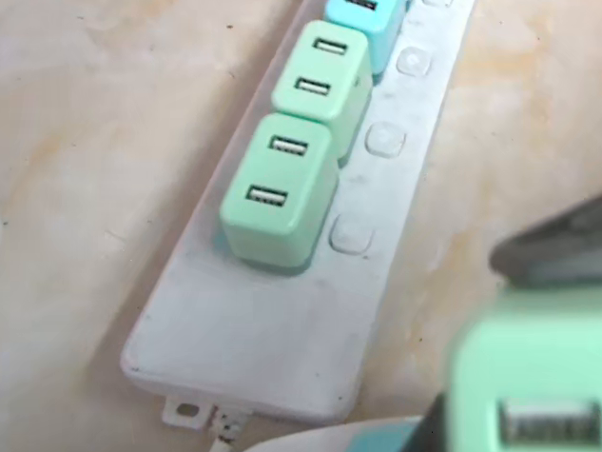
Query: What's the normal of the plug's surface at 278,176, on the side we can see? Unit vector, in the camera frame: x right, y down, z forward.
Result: x=-0.09, y=-0.31, z=-0.95
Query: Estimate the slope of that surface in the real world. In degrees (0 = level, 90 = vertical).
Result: 4 deg.
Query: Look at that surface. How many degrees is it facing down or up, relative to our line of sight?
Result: 22 deg up.
